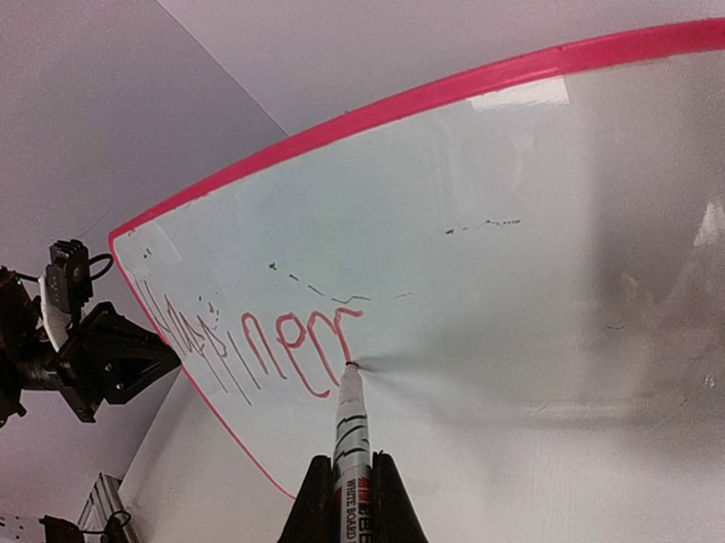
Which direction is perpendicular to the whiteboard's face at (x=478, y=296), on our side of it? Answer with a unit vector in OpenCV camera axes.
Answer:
(-0.52, 0.51, -0.68)
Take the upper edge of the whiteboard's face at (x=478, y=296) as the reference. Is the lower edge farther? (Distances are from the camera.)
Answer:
yes
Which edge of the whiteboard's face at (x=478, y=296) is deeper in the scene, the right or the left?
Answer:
the left edge
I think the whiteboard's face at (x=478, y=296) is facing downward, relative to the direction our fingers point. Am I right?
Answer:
yes
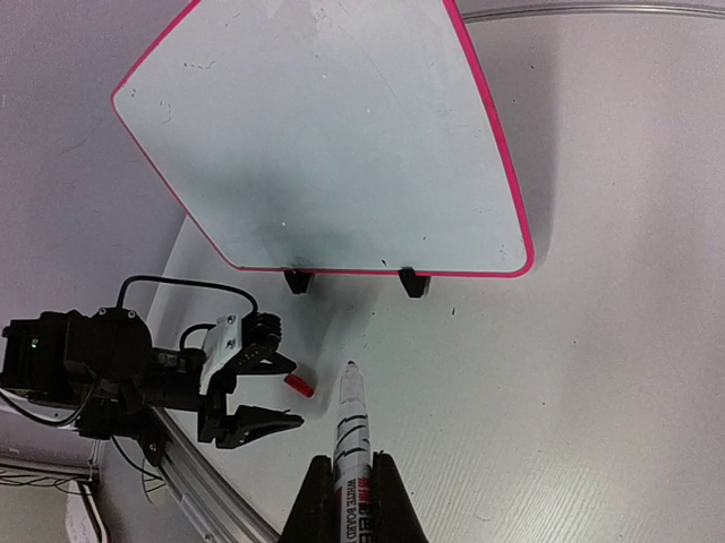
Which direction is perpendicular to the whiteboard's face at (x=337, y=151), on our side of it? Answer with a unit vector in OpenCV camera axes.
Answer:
(-0.42, 0.71, -0.56)
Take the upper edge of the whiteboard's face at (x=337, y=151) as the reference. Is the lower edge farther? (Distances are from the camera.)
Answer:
yes
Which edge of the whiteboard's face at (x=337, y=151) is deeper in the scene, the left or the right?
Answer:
the left edge
